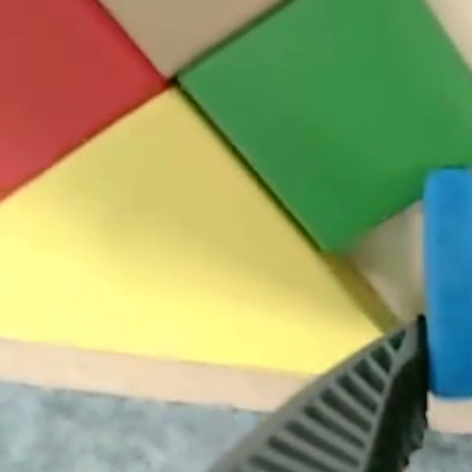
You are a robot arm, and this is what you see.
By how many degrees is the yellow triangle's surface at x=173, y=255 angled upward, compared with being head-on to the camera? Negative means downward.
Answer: -37
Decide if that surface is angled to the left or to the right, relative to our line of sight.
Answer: left
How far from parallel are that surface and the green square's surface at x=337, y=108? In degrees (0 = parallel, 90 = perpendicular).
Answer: 1 degree
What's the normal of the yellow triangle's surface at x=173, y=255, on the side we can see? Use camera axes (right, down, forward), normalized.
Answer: [-0.16, 0.56, -0.81]
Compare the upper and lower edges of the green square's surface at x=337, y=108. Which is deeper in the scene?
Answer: the lower edge
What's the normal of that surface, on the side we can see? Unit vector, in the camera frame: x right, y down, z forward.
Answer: [-0.16, 0.58, -0.80]
